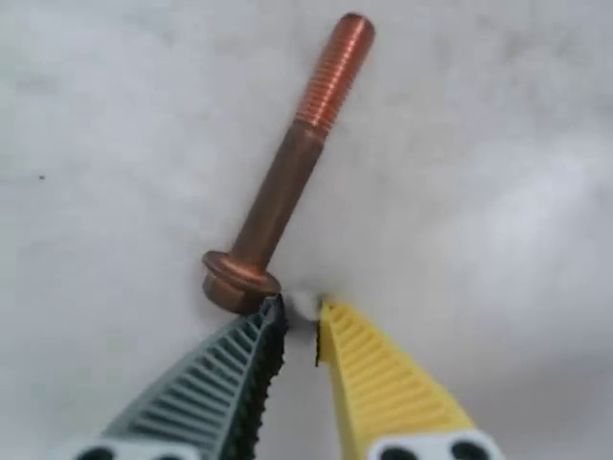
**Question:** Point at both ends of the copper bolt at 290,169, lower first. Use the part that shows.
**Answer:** 223,309 and 362,16

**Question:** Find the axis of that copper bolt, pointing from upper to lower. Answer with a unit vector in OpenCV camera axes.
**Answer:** x=-0.44, y=0.89, z=0.11

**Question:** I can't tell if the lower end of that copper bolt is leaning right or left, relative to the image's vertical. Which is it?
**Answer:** Left.

